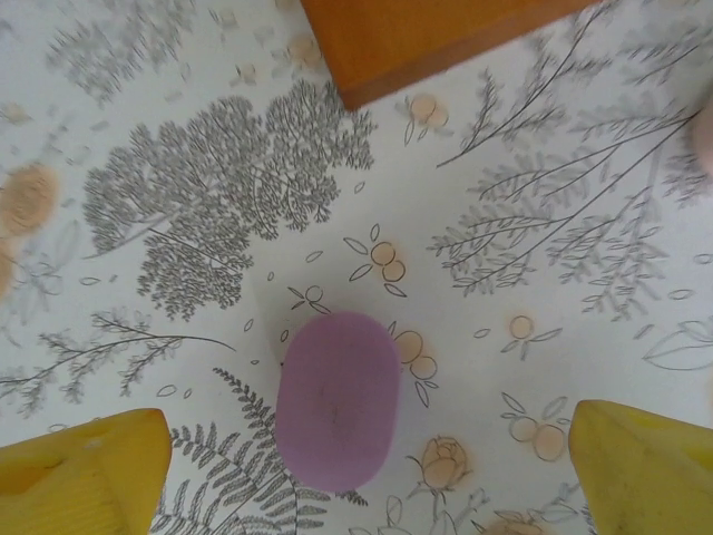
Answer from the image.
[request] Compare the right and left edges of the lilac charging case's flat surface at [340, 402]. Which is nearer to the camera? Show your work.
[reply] Normal (right, down, forward): (-0.11, -0.09, -0.99)
Result: the right edge
